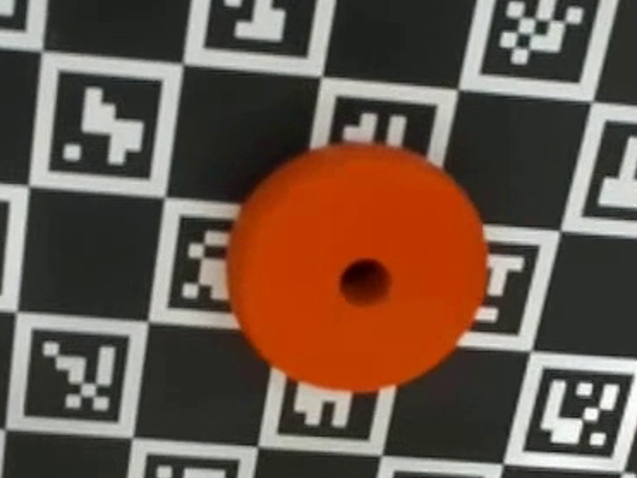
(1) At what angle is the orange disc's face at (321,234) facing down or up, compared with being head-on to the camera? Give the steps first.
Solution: Normal (right, down, forward): [0.21, 0.34, -0.92]
Result: 20 degrees down
